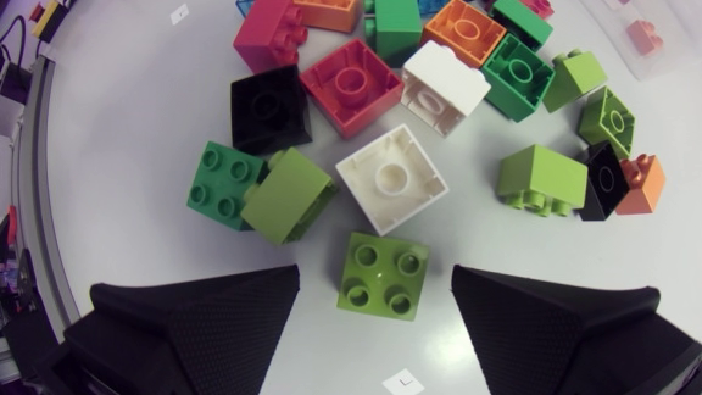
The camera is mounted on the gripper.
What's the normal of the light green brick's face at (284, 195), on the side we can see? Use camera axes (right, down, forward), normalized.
(-0.06, -0.07, -1.00)
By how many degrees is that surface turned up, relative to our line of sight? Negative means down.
5
